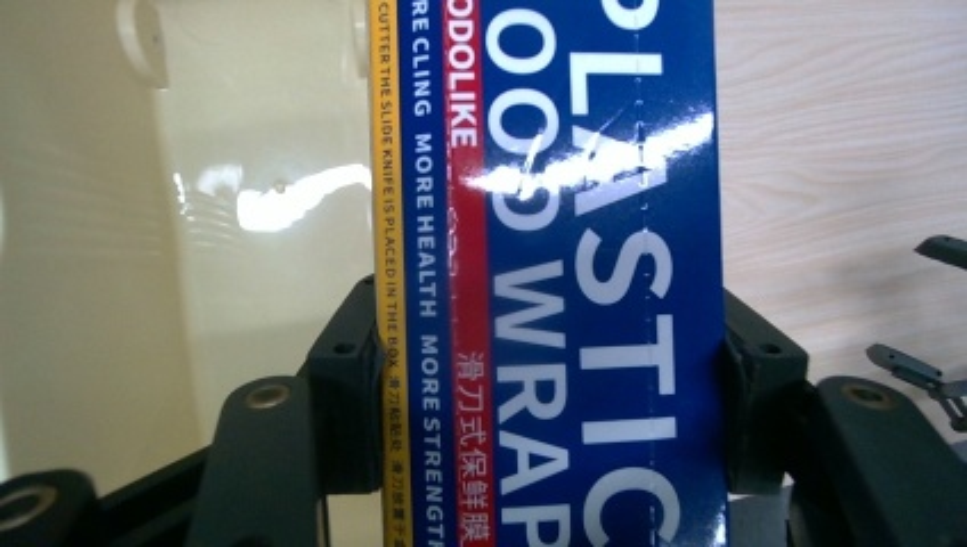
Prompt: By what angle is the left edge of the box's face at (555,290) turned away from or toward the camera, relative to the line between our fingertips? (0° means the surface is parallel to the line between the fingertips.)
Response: toward by 3 degrees

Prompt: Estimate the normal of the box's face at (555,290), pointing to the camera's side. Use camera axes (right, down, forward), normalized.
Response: [0.05, -0.01, -1.00]

